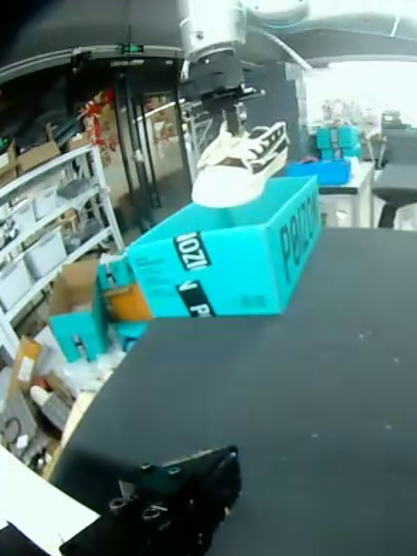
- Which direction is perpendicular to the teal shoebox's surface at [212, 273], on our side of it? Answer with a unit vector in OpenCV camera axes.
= x=-0.43, y=0.50, z=-0.75
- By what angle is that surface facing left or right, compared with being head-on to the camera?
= 29° left.
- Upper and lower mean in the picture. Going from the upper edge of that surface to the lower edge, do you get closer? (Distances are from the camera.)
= No.
